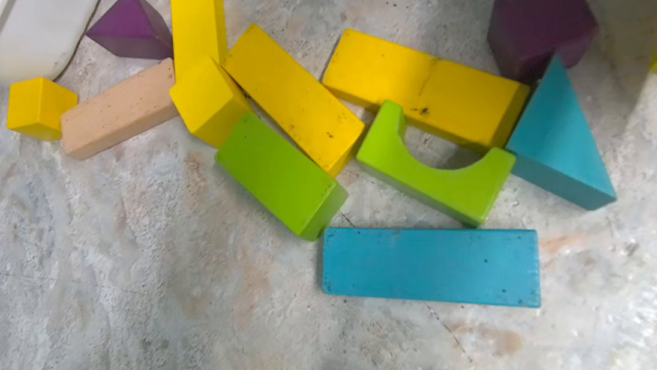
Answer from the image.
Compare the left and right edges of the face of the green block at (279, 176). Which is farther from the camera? left
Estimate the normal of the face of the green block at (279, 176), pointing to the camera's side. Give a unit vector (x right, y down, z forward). (-0.22, -0.19, -0.96)
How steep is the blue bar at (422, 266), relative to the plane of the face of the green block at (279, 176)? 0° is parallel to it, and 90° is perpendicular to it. 2°
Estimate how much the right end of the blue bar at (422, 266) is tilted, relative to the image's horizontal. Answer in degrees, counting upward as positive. -3
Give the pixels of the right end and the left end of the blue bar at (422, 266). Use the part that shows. (539, 273) and (323, 260)
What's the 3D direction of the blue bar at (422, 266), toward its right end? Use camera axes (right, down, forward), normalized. (0.97, -0.01, -0.25)
